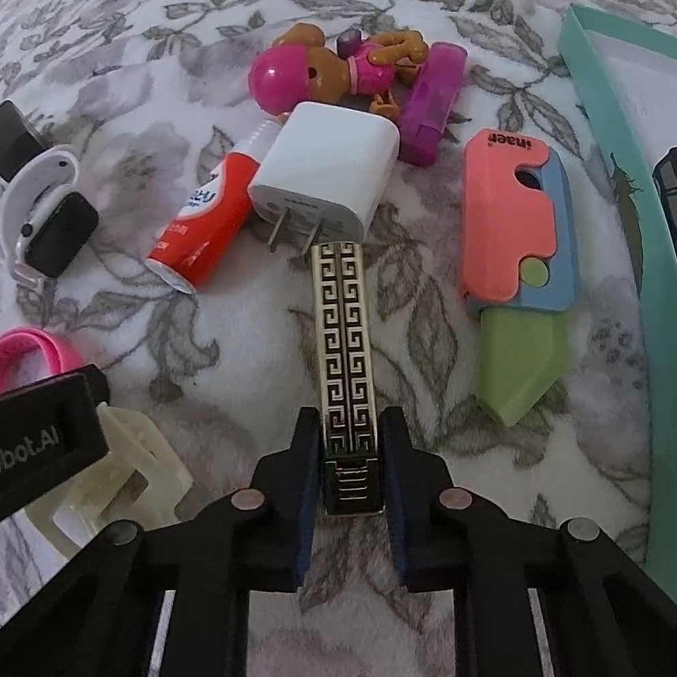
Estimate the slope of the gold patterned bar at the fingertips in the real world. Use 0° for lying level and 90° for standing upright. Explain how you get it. Ends: upper (337, 242); lower (353, 515)
Axis, lower to upper (right, down, forward): x=-0.05, y=-0.97, z=0.23
Up: x=-0.09, y=-0.28, z=-0.96
Result: 3 deg
